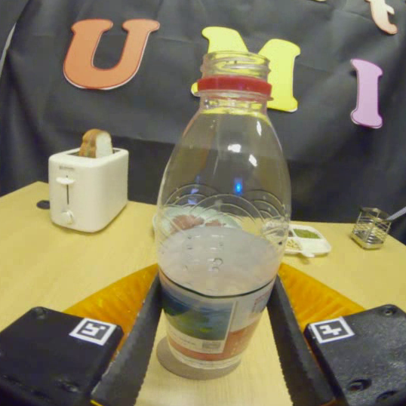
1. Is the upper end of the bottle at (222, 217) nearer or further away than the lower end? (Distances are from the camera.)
Nearer.
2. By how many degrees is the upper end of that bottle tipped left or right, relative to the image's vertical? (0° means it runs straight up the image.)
Right by 7°.
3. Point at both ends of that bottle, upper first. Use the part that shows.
(239, 52) and (199, 378)
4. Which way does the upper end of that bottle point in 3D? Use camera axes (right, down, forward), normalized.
[0.09, -0.98, -0.17]
